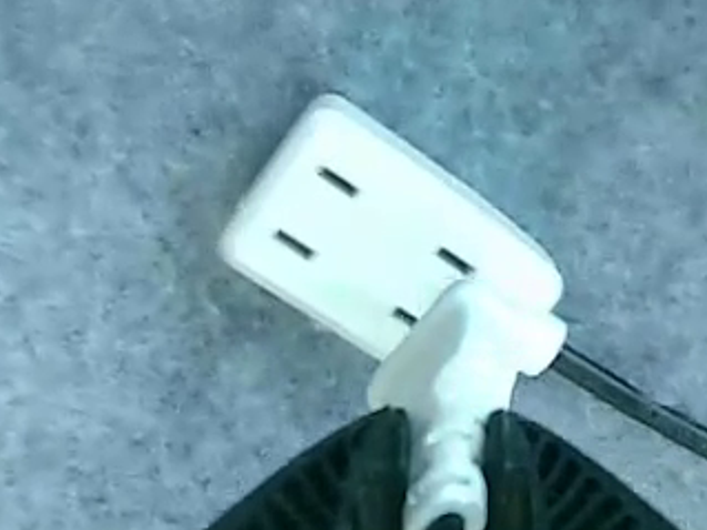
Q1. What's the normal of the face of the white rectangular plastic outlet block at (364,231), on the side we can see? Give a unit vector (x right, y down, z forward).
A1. (-0.17, 0.26, -0.95)

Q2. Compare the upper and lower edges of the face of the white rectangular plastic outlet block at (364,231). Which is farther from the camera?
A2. lower

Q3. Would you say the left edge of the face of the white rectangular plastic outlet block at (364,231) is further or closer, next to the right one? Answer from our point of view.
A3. further

